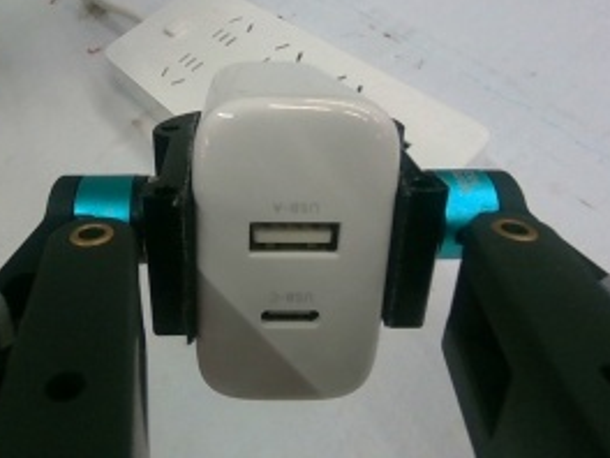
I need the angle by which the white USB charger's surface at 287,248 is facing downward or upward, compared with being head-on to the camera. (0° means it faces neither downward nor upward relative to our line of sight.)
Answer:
down by 25°
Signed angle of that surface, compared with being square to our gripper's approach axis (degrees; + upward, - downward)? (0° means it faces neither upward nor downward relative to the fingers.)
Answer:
1
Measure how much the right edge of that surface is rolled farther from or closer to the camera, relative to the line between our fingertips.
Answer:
closer by 1°
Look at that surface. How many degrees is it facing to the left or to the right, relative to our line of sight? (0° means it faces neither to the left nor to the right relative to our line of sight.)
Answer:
right by 5°
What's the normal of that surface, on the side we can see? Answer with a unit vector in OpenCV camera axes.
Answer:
x=0.12, y=0.38, z=-0.92
